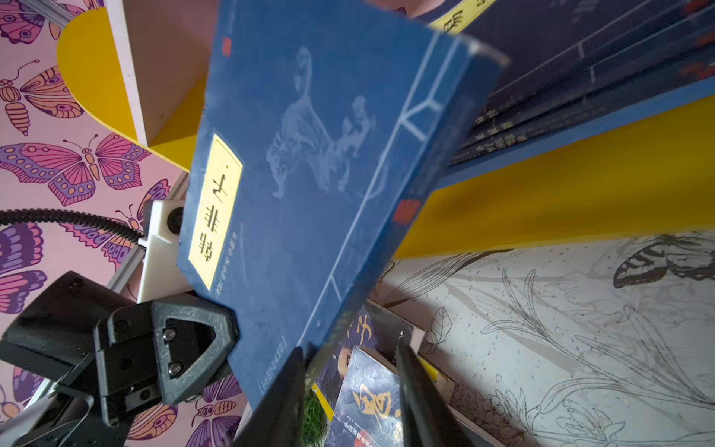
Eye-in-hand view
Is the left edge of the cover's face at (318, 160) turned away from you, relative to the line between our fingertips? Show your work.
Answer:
Normal (right, down, forward): x=-0.64, y=0.17, z=-0.75
Line between the fingertips: x=1.00, y=0.00, z=0.04
Result: yes
